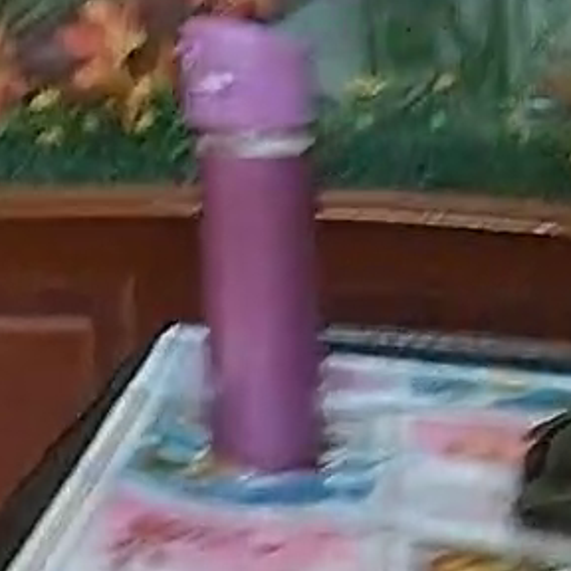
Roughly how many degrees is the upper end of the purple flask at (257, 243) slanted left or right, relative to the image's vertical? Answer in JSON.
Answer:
{"direction": "left", "degrees": 3}
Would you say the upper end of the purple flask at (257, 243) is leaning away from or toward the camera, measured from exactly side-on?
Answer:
Toward
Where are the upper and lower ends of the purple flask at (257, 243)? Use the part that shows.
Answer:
(239, 17) and (264, 471)
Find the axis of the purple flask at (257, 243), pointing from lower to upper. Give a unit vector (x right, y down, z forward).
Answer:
[-0.01, -0.96, -0.26]
